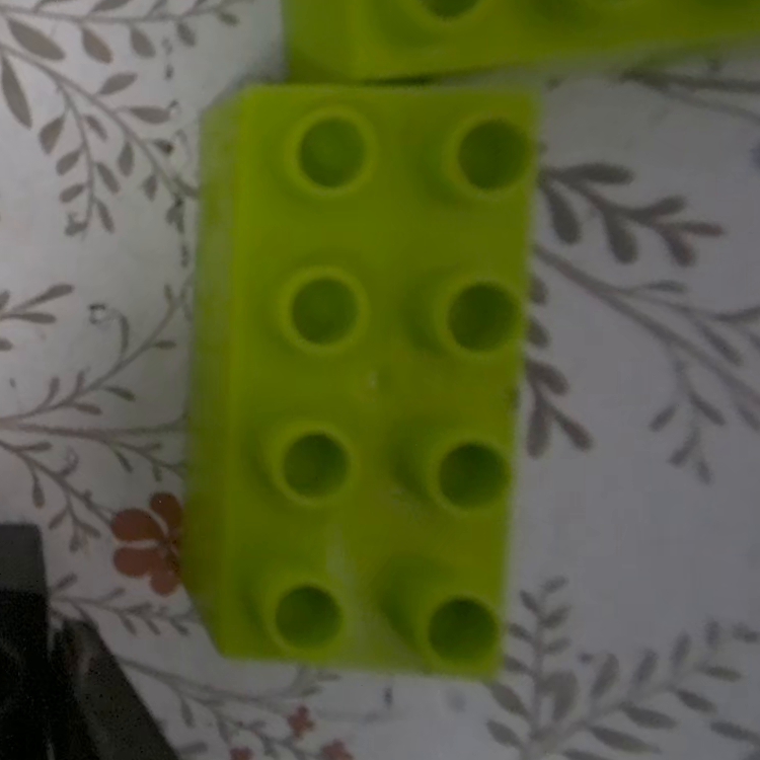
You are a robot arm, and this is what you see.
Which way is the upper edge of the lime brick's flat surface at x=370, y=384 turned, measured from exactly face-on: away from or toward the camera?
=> Toward.
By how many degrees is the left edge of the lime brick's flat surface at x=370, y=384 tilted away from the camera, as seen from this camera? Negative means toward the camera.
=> -26
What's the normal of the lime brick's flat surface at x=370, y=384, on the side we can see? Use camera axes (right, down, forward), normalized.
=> (0.44, 0.16, -0.88)
